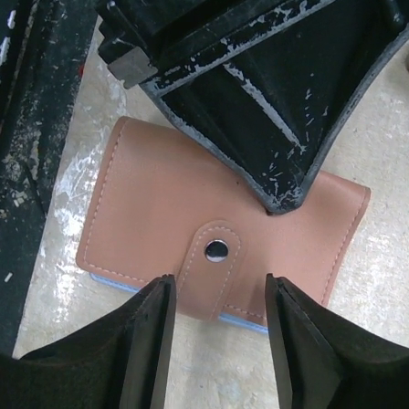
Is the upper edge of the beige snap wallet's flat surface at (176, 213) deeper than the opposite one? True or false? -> false
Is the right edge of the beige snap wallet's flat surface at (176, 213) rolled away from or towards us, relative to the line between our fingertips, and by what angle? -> away from us by 1°
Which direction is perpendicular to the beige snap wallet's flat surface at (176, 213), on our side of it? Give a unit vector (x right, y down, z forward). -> (-0.03, 0.14, -0.99)
